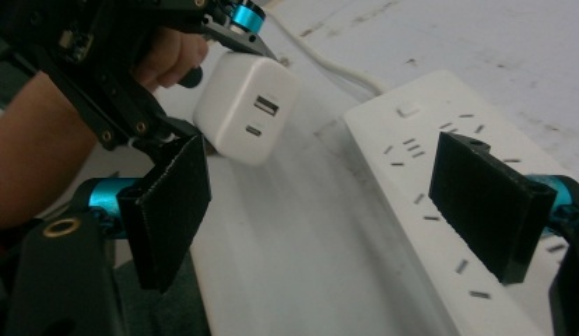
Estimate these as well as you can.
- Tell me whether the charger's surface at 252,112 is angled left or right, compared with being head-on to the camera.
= right
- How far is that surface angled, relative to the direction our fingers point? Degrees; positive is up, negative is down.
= -4
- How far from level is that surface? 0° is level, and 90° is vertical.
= 75°
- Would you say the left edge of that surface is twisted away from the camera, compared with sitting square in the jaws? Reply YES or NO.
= NO
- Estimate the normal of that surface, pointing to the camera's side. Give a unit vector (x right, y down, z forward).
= [0.41, 0.34, -0.85]
